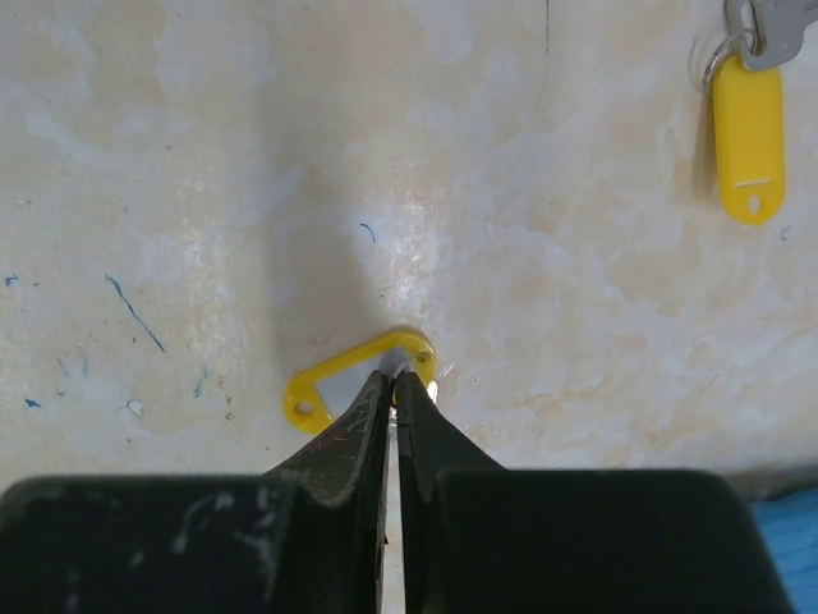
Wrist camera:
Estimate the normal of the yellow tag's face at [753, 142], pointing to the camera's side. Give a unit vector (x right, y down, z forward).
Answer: (0.20, 0.12, -0.97)
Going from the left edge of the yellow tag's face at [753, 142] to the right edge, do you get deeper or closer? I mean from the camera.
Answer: Deeper
